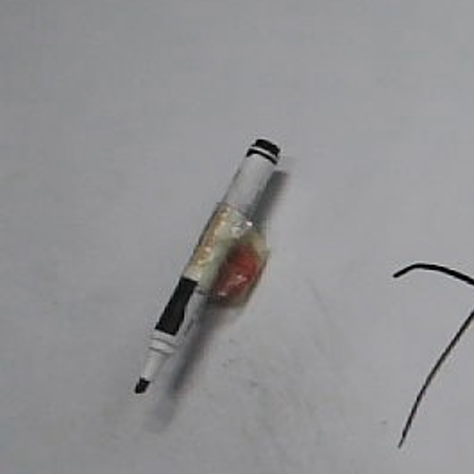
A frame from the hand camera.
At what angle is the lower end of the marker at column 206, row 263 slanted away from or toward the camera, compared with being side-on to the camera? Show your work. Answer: Ends: lower column 138, row 393; upper column 270, row 141
Axis, upper to lower (right, down, forward): (-0.42, 0.89, -0.18)
Result: toward the camera by 9 deg
